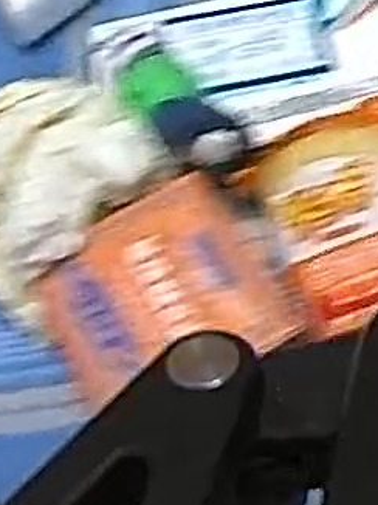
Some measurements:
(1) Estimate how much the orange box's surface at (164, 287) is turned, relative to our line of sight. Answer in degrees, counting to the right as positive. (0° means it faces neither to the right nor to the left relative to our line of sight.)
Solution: -14
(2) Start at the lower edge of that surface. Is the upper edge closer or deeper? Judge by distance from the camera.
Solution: Deeper
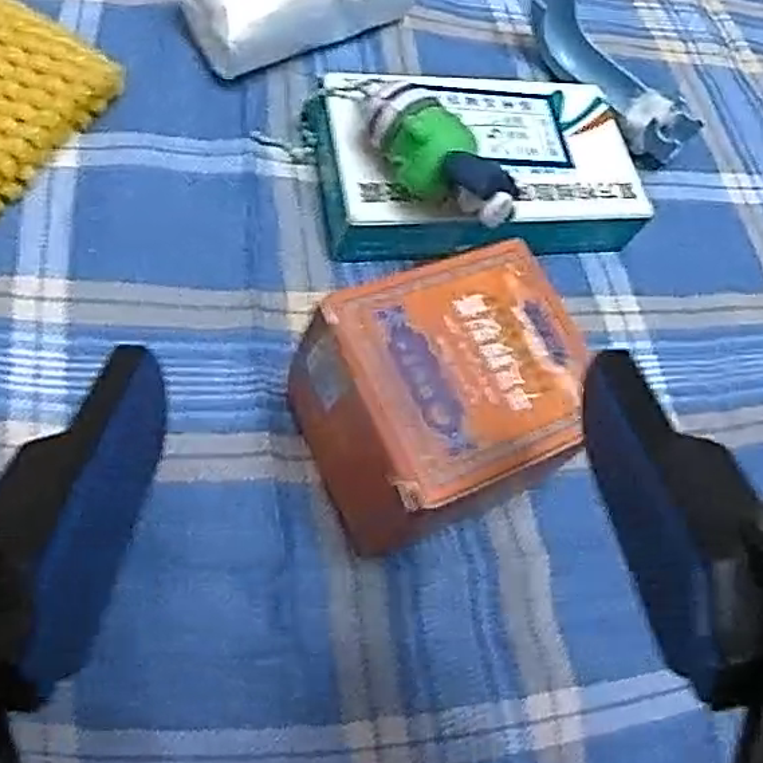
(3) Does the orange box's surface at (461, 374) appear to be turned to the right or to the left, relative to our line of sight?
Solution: To the right
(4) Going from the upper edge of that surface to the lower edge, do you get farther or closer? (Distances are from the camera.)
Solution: Closer
